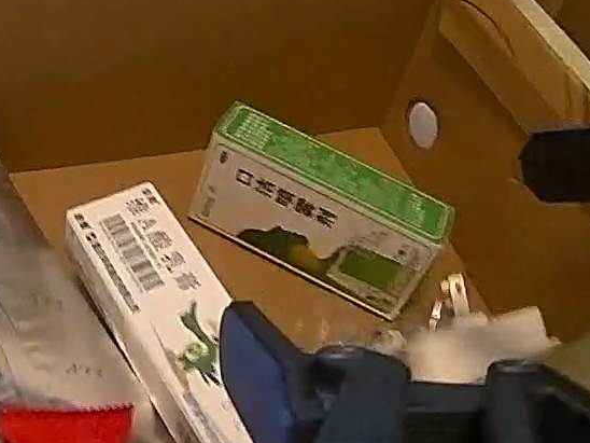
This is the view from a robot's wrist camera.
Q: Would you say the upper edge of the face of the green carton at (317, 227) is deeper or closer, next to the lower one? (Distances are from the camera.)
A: closer
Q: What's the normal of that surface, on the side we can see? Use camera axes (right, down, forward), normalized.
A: x=-0.33, y=0.59, z=-0.73
